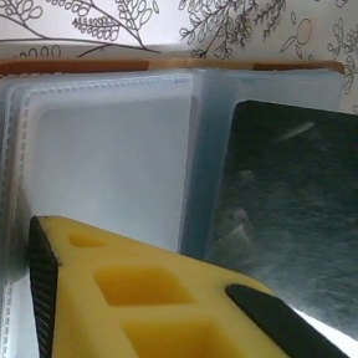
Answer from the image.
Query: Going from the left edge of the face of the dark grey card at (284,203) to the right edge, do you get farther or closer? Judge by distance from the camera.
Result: closer
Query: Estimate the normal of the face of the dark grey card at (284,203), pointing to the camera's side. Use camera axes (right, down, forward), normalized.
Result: x=-0.57, y=0.09, z=-0.81
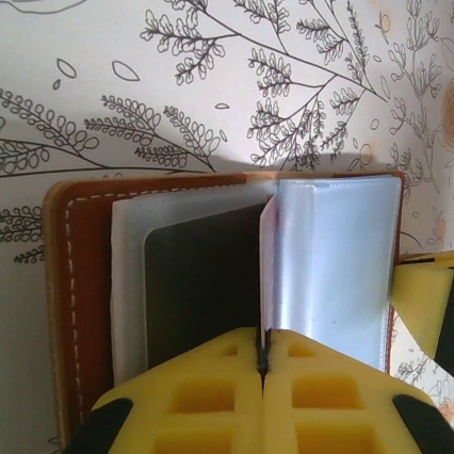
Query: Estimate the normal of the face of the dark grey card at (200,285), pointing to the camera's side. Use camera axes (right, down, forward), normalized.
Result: x=0.68, y=0.11, z=-0.73
